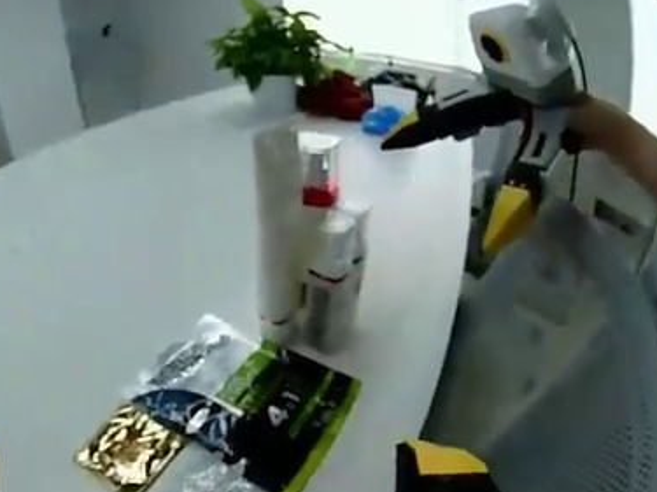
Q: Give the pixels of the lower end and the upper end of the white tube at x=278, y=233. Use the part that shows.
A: x=276, y=342 and x=274, y=125
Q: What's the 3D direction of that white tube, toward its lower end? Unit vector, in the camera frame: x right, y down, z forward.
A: (-0.08, 0.86, 0.51)
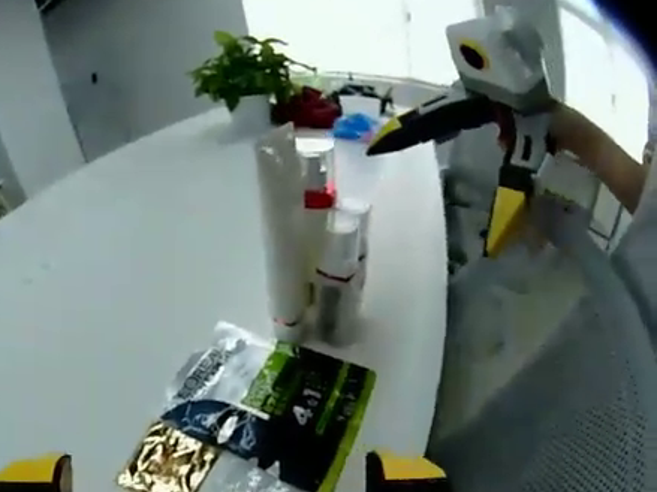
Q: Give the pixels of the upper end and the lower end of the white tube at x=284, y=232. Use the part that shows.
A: x=275, y=125 and x=287, y=341
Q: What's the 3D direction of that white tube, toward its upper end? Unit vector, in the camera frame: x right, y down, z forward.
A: (0.05, -0.86, -0.50)
